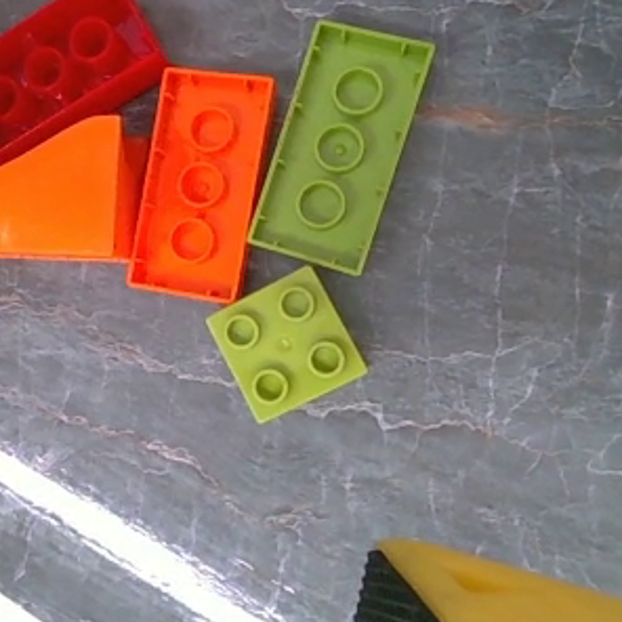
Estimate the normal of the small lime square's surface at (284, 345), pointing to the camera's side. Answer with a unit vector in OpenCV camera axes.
[-0.07, 0.00, -1.00]

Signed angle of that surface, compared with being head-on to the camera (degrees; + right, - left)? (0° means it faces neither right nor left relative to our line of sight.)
-6

